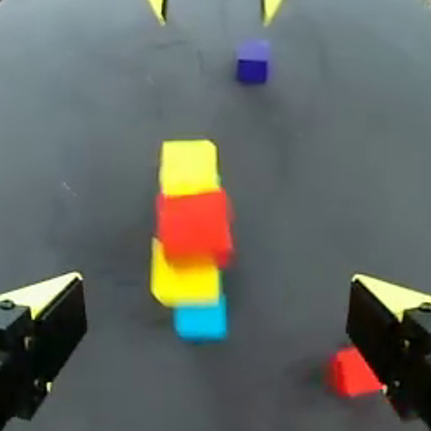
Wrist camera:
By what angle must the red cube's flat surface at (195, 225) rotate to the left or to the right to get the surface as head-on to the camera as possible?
turn it right by 5 degrees
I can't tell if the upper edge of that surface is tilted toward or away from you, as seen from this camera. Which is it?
away
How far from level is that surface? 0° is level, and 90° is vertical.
1 degree
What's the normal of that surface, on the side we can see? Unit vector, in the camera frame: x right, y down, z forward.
x=-0.03, y=-0.40, z=-0.91
